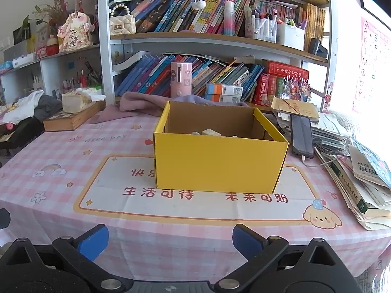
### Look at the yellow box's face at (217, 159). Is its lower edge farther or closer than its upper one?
farther

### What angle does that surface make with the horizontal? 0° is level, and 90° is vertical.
89°

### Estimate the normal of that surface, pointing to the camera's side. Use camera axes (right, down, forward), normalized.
x=0.02, y=0.48, z=-0.88

